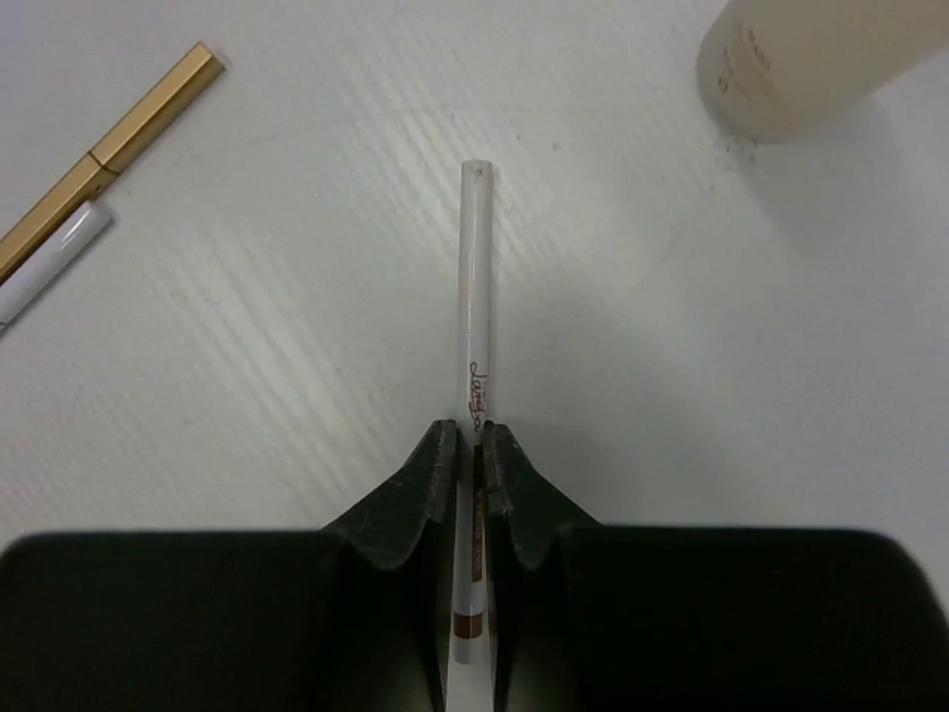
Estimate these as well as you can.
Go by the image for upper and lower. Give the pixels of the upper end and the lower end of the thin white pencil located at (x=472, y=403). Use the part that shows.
(x=477, y=160) and (x=467, y=662)

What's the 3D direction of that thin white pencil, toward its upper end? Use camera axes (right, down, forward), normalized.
(0.02, -1.00, -0.04)

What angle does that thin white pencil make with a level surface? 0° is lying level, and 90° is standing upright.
1 degree

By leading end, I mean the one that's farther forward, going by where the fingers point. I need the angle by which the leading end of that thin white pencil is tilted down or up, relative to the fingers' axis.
43 degrees up

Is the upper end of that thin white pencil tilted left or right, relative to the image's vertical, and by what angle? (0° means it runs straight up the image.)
1 degree right

